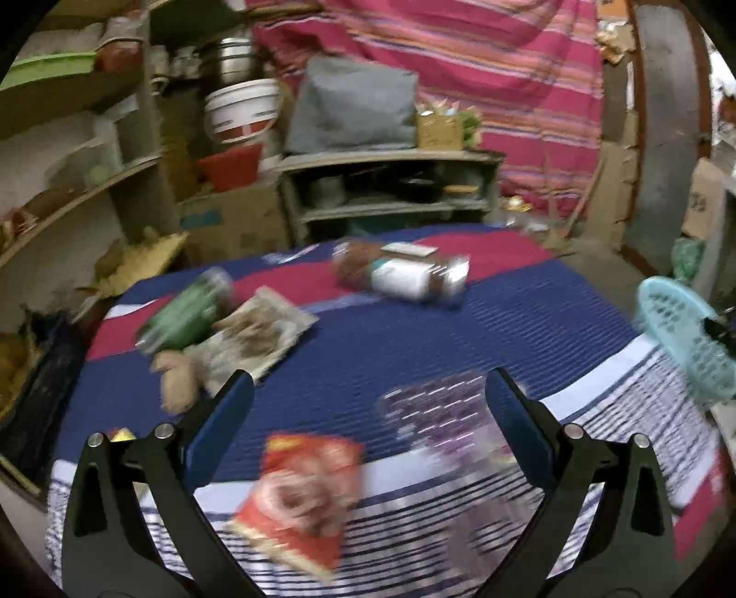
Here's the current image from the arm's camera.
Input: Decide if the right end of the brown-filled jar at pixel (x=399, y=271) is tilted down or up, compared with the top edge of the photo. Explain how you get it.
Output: Ends: right (x=466, y=282); left (x=332, y=260)
Result: Down
